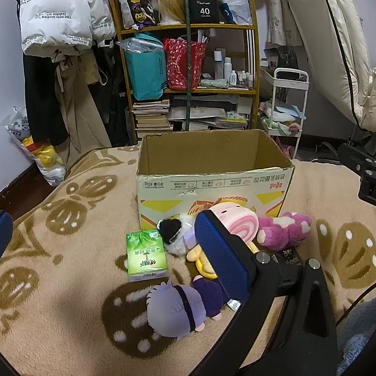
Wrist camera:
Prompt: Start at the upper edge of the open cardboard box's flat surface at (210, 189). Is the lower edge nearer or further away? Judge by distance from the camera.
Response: Further away.

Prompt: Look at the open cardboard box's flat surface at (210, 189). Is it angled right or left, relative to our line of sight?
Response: Right.

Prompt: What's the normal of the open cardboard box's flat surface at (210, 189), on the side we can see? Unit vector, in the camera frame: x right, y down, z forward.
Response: (0.10, 0.63, -0.77)

